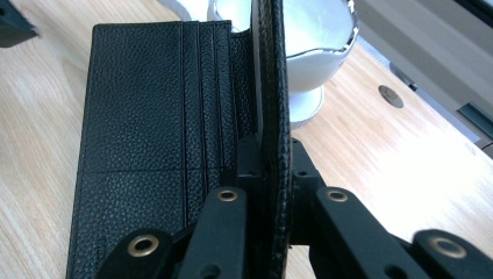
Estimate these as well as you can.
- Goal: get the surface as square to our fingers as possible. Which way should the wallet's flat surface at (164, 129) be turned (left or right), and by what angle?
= turn it 6 degrees left
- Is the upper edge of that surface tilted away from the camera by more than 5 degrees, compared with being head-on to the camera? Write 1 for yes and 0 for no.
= 1
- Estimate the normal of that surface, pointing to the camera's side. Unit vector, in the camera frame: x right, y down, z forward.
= (0.10, -0.27, -0.96)
